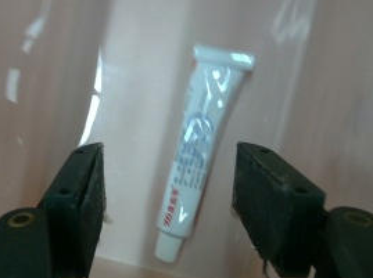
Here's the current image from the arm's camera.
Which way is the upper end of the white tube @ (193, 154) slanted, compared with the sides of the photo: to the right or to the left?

Right.

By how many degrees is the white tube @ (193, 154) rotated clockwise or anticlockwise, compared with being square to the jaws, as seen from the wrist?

Clockwise by 15 deg.

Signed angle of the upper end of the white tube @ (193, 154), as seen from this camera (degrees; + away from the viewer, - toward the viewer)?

2

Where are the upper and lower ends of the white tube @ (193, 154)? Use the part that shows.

(221, 47) and (166, 261)

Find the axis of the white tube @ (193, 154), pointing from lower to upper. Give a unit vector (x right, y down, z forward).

(0.24, -0.97, 0.08)

